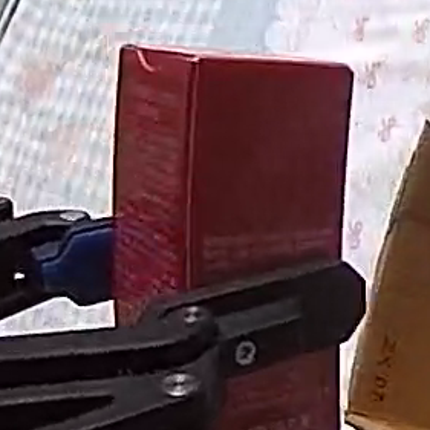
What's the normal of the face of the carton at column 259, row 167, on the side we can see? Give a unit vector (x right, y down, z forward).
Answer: x=0.41, y=0.13, z=-0.90
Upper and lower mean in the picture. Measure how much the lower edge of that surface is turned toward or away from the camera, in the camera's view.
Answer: 6 deg away from the camera
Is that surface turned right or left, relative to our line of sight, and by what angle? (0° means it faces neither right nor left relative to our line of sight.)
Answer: 27 deg right
